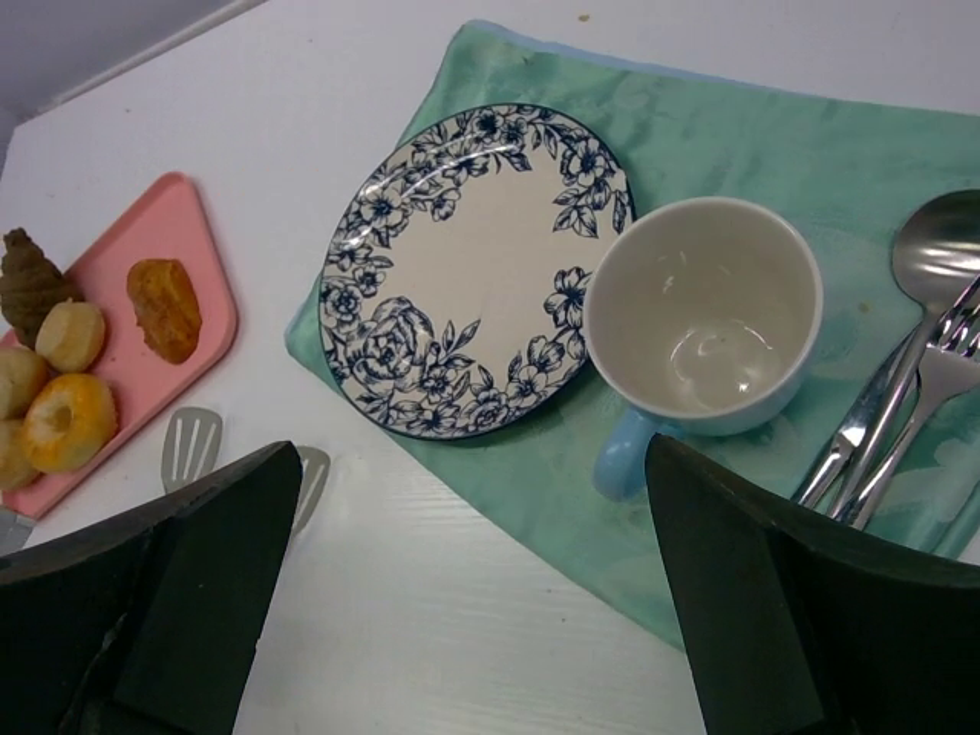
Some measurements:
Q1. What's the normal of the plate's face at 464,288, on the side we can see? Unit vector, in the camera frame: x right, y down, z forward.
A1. [-0.45, -0.26, -0.85]

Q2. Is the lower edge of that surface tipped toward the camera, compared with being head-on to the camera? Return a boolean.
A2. true

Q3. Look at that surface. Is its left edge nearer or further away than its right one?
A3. further away

